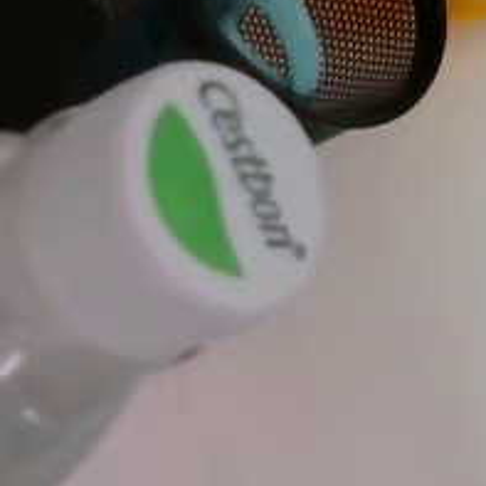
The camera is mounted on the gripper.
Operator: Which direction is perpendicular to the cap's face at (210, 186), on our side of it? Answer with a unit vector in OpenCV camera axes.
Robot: (0.62, -0.29, -0.73)
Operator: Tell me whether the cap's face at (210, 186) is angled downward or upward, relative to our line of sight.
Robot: upward
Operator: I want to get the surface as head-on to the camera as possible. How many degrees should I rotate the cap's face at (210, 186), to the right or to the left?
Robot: turn it 40° to the left
